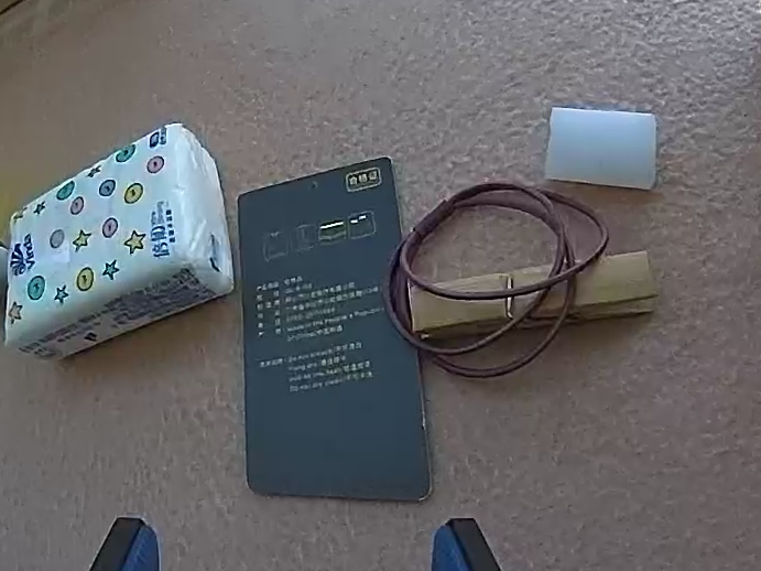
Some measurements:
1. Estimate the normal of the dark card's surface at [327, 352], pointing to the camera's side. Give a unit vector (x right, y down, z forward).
(-0.32, -0.39, -0.86)
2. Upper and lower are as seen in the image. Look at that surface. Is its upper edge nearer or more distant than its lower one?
more distant
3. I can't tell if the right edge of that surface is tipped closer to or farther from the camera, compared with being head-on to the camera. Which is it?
closer
